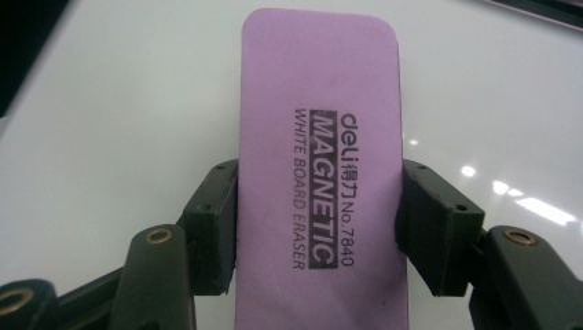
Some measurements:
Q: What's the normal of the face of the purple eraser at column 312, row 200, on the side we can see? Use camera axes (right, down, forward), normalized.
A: (0.11, -0.10, -0.99)
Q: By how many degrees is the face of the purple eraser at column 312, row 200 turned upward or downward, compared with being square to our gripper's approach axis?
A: 24 degrees up.
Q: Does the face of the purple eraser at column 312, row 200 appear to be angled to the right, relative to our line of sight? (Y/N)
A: Y
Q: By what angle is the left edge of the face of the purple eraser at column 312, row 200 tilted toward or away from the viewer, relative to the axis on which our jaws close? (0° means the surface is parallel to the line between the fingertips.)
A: 6 degrees toward.
